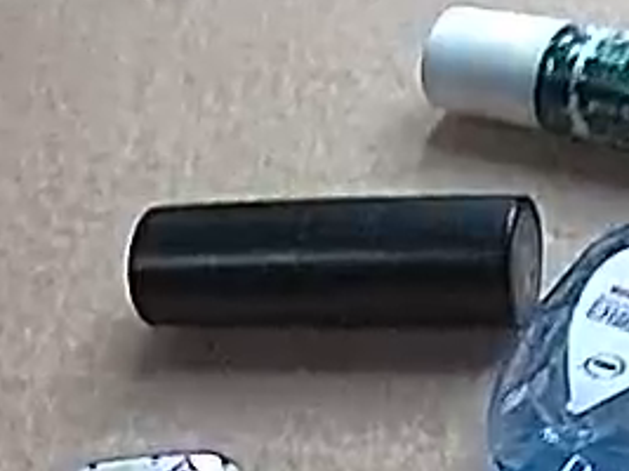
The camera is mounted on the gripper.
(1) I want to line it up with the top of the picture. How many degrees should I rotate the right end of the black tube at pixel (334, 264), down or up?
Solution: turn it 1 deg down
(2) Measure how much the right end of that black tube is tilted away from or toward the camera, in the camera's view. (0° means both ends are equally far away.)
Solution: 22 deg toward the camera
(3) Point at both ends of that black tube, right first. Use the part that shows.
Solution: (543, 265) and (126, 271)
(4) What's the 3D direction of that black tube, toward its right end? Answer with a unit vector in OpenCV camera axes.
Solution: x=0.93, y=0.00, z=-0.37
